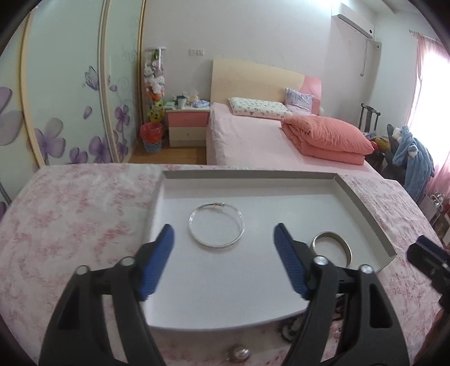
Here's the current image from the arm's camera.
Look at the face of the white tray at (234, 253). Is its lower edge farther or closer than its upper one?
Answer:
closer
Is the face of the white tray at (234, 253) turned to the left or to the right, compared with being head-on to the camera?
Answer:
right
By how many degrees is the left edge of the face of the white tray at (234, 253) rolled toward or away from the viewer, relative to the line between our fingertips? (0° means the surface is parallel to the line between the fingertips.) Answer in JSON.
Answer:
{"direction": "toward", "degrees": 5}
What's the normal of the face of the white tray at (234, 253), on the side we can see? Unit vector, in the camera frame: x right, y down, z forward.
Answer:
[0.10, -0.78, -0.62]
